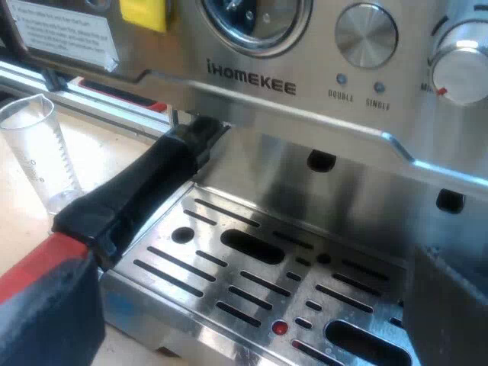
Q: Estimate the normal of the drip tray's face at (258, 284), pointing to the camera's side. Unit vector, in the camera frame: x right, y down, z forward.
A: x=-0.08, y=-0.75, z=-0.65
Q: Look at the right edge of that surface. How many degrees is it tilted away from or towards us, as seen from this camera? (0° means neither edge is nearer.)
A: 4° towards
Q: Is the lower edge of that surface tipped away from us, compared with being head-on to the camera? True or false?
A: false
